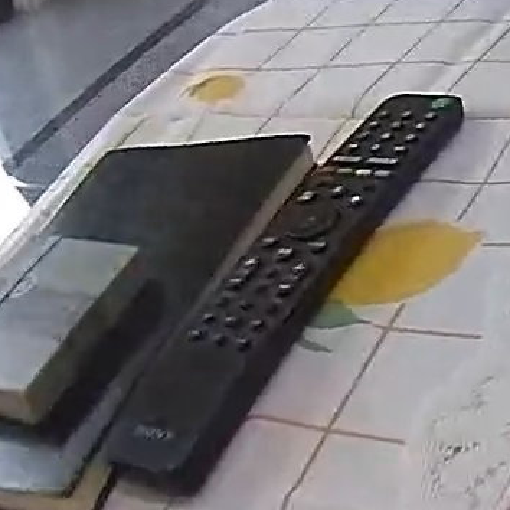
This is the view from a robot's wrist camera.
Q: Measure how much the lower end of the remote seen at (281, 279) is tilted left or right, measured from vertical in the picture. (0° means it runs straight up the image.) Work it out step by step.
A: Ends: lower (137, 486); upper (446, 86)
Result: left by 38 deg
